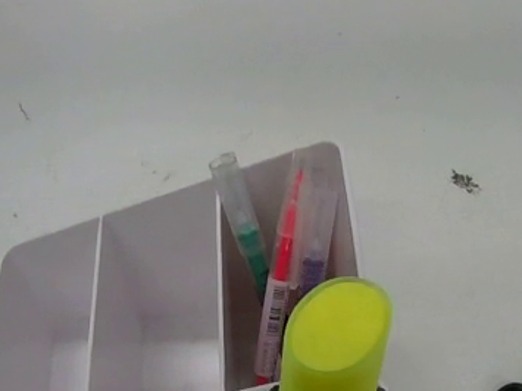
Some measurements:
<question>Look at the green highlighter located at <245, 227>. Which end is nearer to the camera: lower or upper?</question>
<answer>upper</answer>
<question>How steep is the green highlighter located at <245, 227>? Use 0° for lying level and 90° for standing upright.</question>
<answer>53 degrees</answer>
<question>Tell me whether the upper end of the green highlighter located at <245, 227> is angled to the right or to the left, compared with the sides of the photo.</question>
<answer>left</answer>
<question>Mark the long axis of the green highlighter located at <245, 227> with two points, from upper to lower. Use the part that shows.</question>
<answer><220, 155> and <268, 297></answer>
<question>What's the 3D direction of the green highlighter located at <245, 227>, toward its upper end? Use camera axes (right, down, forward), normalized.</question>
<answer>[-0.28, -0.92, -0.27]</answer>
